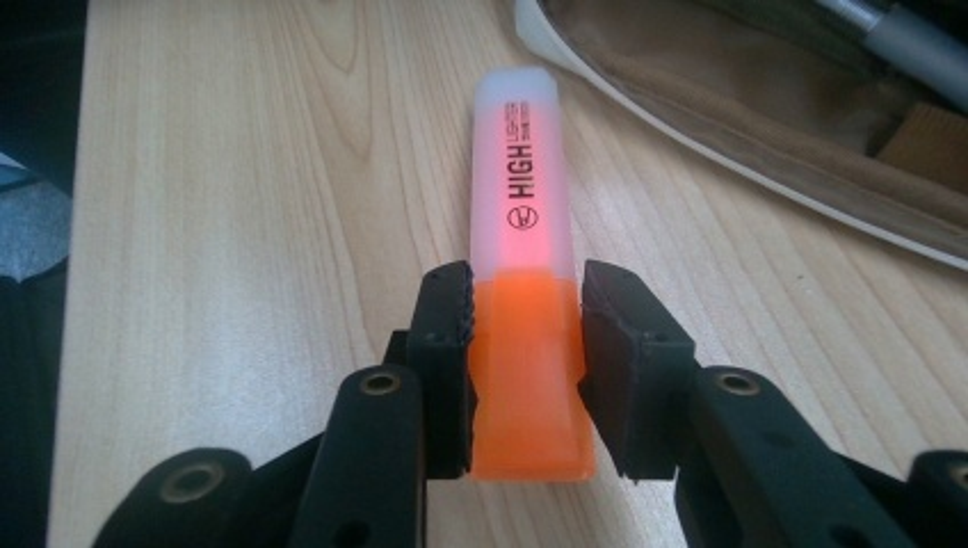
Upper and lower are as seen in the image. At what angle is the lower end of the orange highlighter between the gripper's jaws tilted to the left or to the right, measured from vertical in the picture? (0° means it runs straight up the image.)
3° to the right.

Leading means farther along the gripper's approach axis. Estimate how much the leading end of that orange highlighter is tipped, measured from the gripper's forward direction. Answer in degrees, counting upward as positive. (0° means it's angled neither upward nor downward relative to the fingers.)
33

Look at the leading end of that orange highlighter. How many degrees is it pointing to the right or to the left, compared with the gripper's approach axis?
0°.

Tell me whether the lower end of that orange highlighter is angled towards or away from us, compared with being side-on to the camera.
Towards us.

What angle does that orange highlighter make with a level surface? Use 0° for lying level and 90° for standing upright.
15°.

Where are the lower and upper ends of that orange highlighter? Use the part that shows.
column 534, row 480 and column 511, row 70

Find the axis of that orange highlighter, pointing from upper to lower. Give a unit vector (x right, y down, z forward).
x=0.00, y=0.78, z=-0.63

